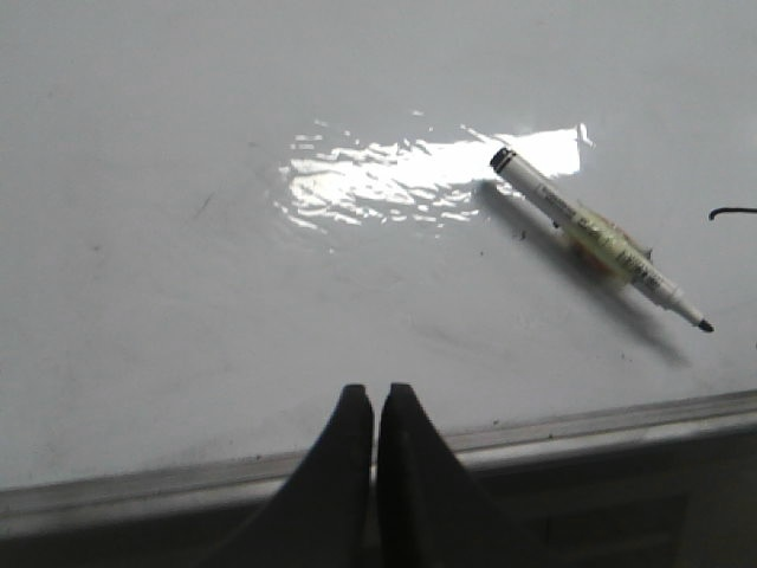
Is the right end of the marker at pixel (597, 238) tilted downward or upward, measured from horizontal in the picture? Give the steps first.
Ends: right (713, 330); left (494, 156)
Result: downward
